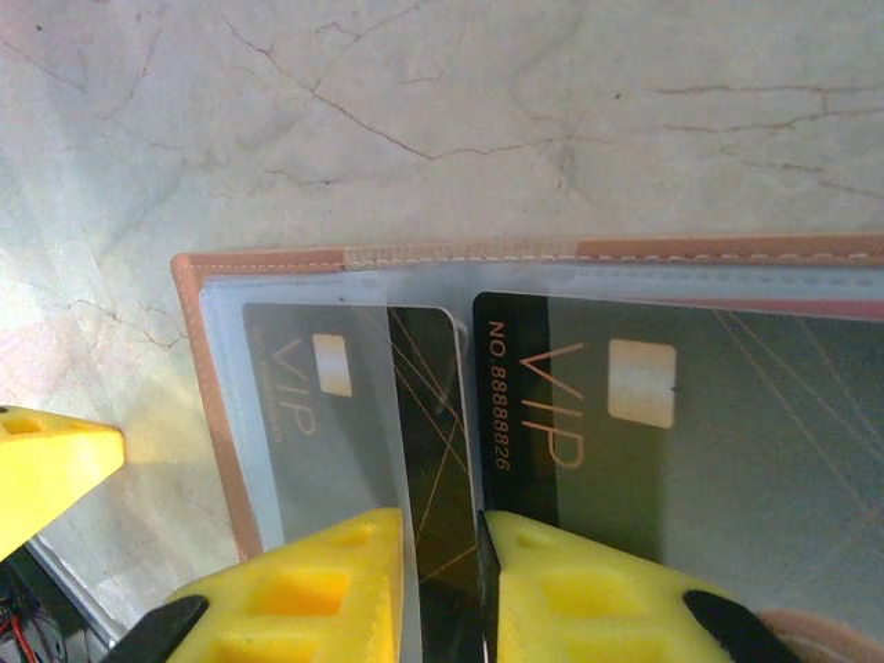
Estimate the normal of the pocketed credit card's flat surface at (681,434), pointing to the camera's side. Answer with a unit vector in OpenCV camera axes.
[-0.55, 0.21, -0.81]
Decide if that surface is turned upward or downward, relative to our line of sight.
Down.
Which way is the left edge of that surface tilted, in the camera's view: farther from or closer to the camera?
Farther.
